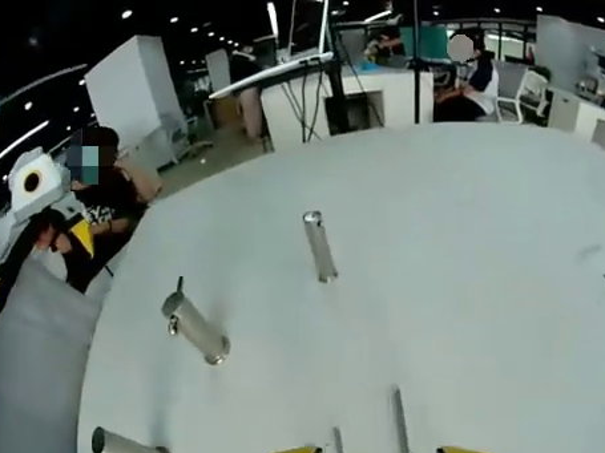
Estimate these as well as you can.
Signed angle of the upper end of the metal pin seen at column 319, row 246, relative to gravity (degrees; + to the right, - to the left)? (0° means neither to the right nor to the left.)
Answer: 0
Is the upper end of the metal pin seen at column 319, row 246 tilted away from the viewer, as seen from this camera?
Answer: No
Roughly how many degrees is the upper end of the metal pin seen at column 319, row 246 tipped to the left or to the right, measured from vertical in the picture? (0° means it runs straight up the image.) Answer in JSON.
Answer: {"direction": "left", "degrees": 15}
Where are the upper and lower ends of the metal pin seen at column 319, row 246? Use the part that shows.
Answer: column 310, row 212 and column 329, row 281
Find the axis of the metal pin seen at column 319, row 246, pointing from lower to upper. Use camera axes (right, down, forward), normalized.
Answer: x=-0.25, y=-0.80, z=-0.55
